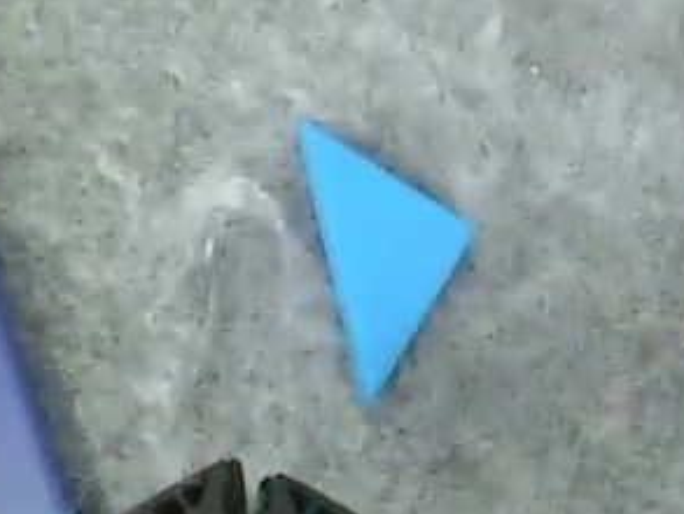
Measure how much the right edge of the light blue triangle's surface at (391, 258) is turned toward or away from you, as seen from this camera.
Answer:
Away by 6 degrees
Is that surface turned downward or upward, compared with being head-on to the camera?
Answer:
Up
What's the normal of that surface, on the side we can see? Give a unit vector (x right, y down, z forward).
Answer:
[0.06, -0.15, -0.99]
